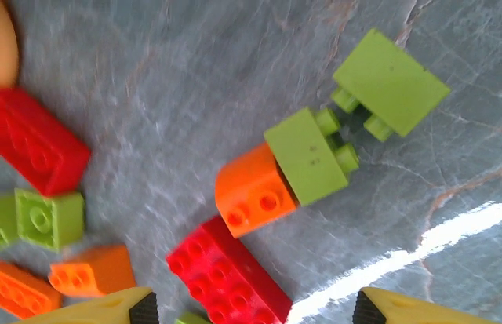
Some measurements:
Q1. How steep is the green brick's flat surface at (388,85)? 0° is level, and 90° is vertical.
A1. 1 deg

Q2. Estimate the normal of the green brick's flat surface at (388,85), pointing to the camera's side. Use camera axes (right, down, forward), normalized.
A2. (-0.33, 0.13, -0.93)

